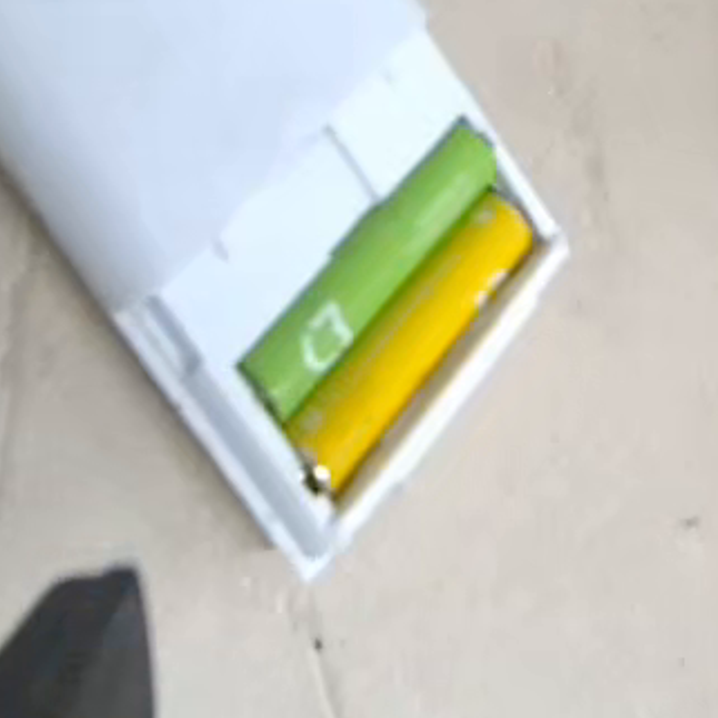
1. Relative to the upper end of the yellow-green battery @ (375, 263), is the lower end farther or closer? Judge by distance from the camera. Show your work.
Ends: lower (255, 397); upper (487, 136)
Axis, upper to lower (right, down, forward): (-0.64, 0.67, -0.38)
Result: closer
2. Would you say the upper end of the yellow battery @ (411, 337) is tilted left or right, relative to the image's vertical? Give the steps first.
Ends: upper (514, 207); lower (300, 475)
Result: right
